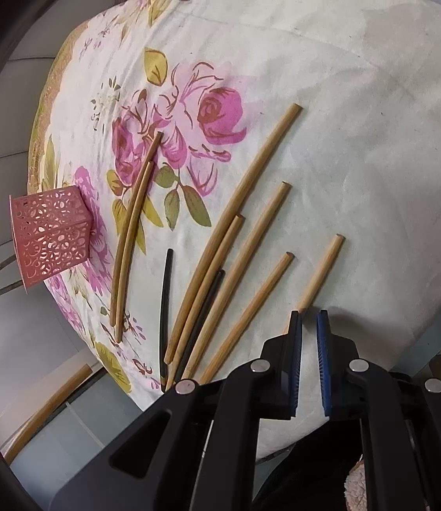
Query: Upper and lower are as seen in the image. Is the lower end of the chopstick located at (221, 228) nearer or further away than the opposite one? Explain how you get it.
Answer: Ends: lower (165, 362); upper (298, 105)
Axis, upper to lower (right, down, forward): x=-0.39, y=0.73, z=0.56
Result: Further away
